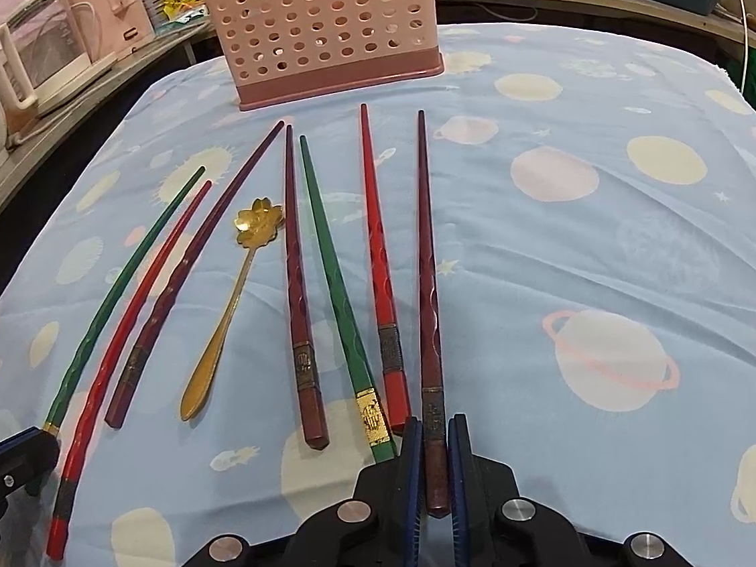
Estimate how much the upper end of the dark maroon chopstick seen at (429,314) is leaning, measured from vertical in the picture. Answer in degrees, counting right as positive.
-2

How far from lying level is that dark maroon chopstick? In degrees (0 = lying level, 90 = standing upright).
2 deg

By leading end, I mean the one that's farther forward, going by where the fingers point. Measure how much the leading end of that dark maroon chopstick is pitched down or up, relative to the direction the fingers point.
up by 39 deg

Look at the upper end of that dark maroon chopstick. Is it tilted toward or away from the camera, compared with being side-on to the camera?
away from the camera

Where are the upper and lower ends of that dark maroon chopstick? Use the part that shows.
(420,110) and (438,518)

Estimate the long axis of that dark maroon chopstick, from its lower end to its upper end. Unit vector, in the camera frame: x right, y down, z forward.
[0.04, -0.74, 0.67]

